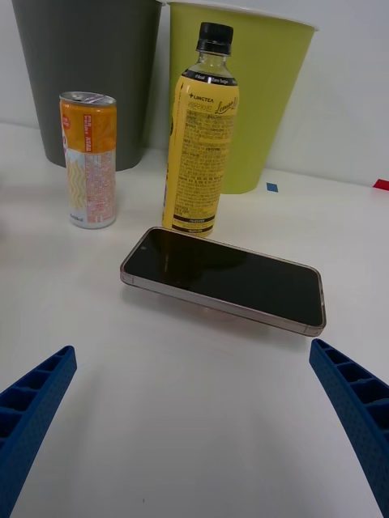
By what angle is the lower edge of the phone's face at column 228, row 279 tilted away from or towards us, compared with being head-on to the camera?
51° towards us
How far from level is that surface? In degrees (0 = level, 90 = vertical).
1°
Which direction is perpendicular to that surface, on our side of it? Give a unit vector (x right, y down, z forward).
(0.15, -0.80, -0.58)
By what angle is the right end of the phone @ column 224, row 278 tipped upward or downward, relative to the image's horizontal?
17° downward
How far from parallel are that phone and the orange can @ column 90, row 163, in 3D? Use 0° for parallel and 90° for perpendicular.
89°
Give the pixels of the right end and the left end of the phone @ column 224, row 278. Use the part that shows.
column 329, row 310 and column 126, row 248
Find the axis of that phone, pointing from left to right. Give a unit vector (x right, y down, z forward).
(0.95, 0.28, -0.15)
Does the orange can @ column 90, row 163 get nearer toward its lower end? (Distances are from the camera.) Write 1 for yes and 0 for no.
0
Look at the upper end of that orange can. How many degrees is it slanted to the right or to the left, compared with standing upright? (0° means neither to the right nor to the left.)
0°
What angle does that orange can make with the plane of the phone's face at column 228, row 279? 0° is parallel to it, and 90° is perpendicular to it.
88°
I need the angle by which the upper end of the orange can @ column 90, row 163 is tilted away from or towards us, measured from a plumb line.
1° away from us
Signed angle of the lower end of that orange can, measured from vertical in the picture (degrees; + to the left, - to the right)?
-2
